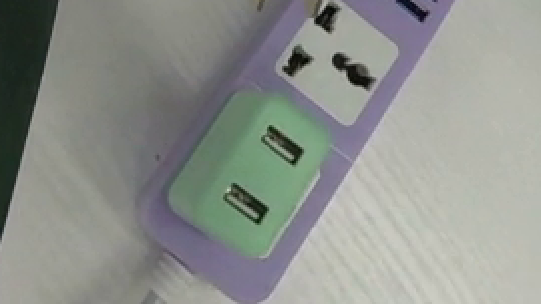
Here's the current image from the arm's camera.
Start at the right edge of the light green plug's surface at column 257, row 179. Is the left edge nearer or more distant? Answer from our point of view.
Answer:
Nearer.
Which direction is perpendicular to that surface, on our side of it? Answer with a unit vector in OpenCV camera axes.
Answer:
(0.25, 0.05, -0.97)
